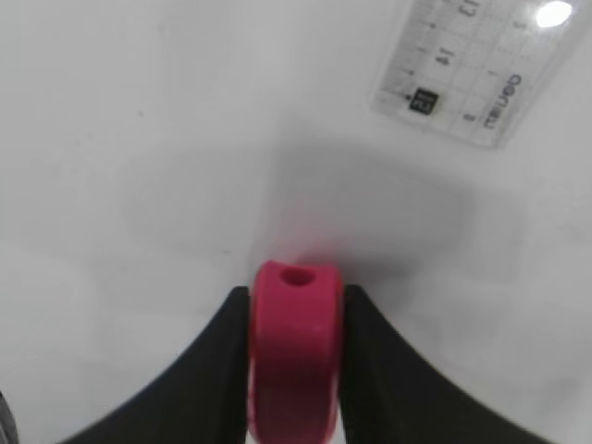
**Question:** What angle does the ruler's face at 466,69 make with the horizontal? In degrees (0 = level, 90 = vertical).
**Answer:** 3°

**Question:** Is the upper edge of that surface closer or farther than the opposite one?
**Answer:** closer

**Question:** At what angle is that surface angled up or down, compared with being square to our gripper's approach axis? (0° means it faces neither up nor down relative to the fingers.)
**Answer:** 1° down

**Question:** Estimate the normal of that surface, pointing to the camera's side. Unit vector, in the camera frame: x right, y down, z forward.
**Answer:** x=-0.09, y=0.46, z=-0.88

